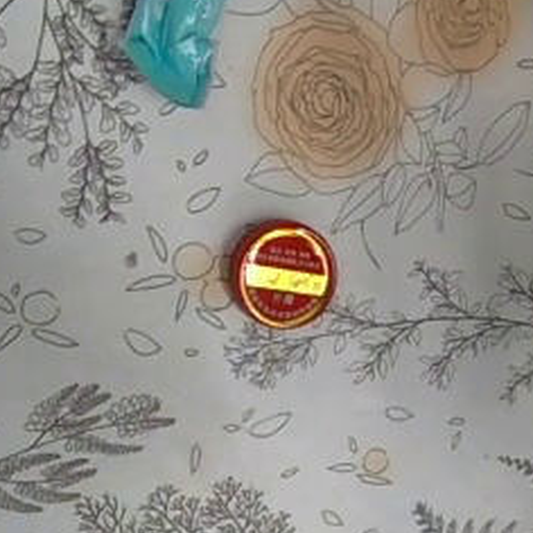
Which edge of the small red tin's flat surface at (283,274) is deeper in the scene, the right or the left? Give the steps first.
Normal (right, down, forward): [0.30, 0.10, -0.95]
Result: right
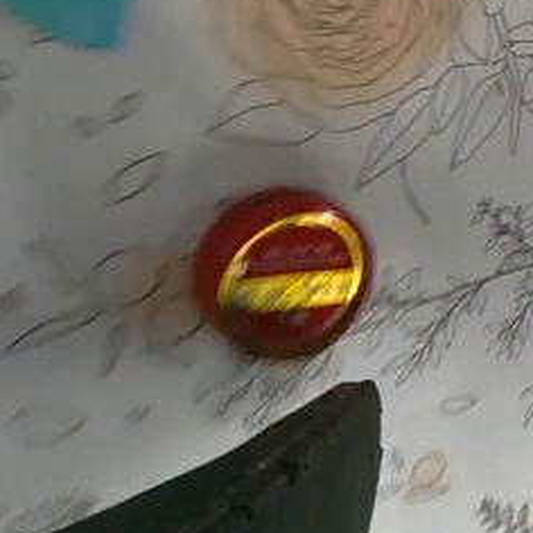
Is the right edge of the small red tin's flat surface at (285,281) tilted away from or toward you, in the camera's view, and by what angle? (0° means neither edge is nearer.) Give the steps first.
Normal (right, down, forward): [0.41, 0.38, -0.83]
Result: 28 deg away
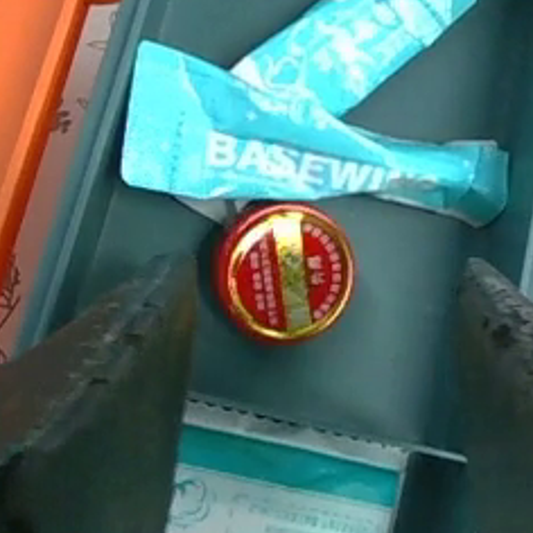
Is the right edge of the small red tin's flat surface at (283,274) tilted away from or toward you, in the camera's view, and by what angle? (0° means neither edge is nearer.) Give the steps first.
Normal (right, down, forward): [0.23, -0.01, -0.97]
Result: 14 deg away
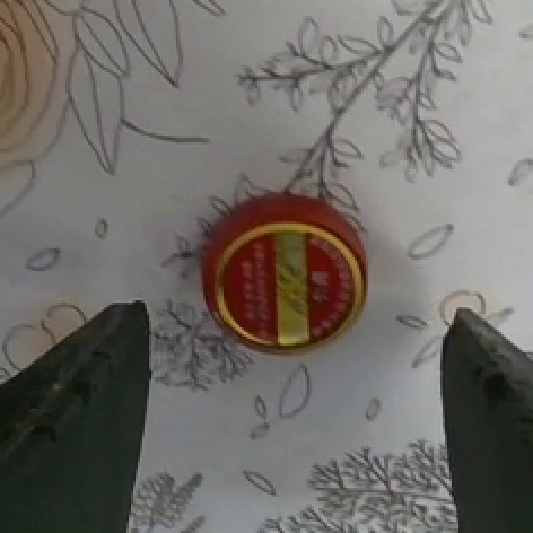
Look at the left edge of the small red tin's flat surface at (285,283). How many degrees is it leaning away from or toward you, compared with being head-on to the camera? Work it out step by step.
Normal (right, down, forward): [0.03, 0.44, -0.90]
Result: 3 deg toward
